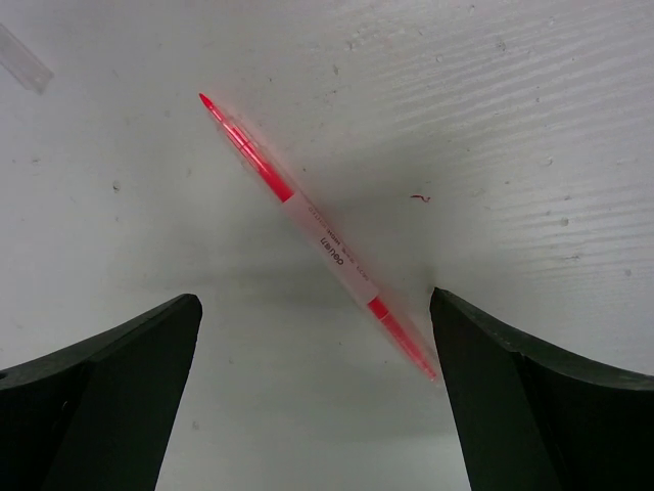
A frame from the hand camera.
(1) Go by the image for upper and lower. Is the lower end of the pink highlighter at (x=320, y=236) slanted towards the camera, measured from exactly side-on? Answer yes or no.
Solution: No
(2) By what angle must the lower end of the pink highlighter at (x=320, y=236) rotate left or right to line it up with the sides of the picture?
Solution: Turn it left by 39 degrees
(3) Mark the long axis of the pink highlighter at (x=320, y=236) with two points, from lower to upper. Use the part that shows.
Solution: (x=435, y=377) and (x=203, y=91)
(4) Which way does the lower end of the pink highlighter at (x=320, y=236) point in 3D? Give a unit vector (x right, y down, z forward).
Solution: x=0.61, y=0.76, z=0.21
